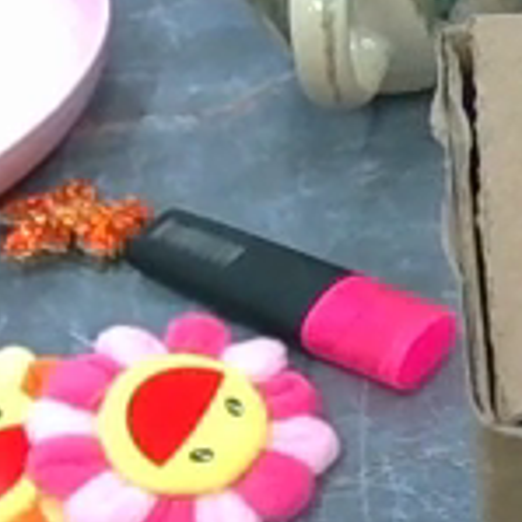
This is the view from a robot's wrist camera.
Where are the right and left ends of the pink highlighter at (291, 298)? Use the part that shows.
(443, 364) and (133, 229)
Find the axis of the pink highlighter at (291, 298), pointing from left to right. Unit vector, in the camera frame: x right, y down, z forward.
x=0.68, y=0.29, z=-0.67
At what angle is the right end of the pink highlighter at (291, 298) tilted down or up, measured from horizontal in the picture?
24 deg down.
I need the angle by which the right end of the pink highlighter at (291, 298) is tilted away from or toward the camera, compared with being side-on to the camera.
41 deg toward the camera.
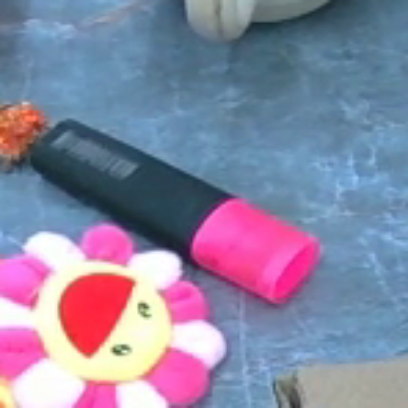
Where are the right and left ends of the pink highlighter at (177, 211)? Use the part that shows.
(310, 278) and (34, 138)
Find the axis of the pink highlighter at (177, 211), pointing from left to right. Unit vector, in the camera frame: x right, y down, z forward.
x=0.76, y=0.35, z=-0.54
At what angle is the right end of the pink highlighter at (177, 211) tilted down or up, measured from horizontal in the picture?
27 deg down.
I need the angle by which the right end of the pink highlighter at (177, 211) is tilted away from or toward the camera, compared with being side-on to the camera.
35 deg toward the camera.
